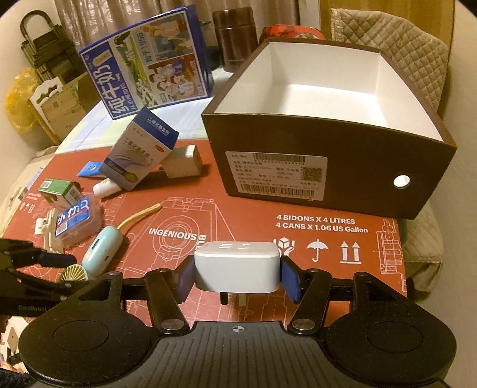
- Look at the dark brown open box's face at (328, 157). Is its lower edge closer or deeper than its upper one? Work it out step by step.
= Normal (right, down, forward): (-0.29, 0.76, -0.59)
Result: Deeper
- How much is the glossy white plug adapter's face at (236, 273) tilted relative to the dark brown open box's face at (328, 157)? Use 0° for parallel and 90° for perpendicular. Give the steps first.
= Normal (right, down, forward): (-0.14, 0.08, -0.99)
Other normal: (-0.29, 0.76, -0.59)
Result: 47 deg
